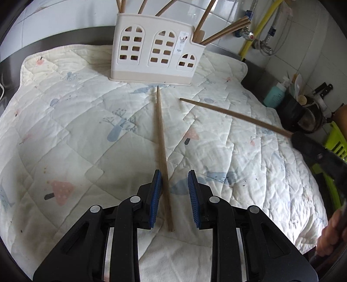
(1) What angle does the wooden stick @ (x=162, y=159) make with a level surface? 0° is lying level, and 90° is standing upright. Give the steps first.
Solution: Ends: lower (x=170, y=231); upper (x=158, y=86)
Axis, upper to lower (right, down, forward): [0.12, 0.78, -0.62]
Up: [0.26, -0.63, -0.73]
Result: 1 degree
